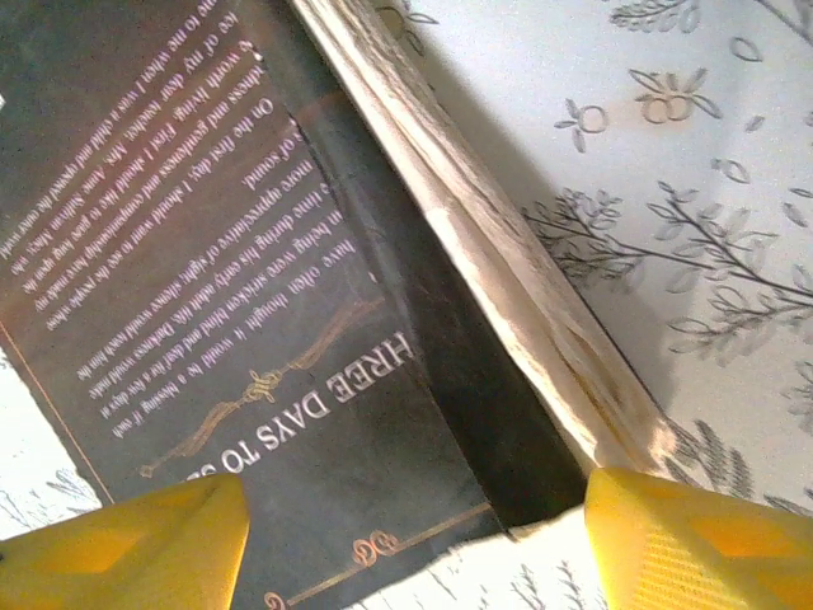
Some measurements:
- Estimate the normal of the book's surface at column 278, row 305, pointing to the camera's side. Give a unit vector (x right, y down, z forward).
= (-0.28, 0.14, -0.95)
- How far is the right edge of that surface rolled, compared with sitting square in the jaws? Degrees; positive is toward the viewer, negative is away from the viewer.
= 16
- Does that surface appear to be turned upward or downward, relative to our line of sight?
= down
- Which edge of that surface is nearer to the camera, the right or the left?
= right
